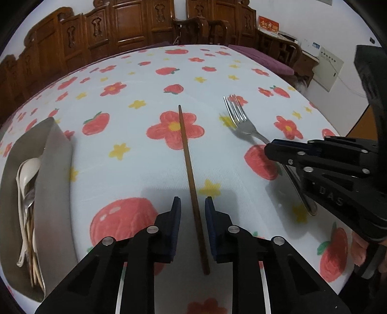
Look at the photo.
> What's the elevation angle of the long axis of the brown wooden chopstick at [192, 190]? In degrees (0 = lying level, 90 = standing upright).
0°
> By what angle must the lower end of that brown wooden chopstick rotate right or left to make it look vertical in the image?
turn it left by 9°
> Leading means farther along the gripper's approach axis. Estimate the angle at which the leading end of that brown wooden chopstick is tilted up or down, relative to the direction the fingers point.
up by 43°
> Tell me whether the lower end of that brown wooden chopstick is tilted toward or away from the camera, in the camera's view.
toward the camera
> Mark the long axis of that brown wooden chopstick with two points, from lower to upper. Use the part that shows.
[207, 275] and [179, 104]
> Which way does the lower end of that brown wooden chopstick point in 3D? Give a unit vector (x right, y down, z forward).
[0.15, 0.81, -0.56]
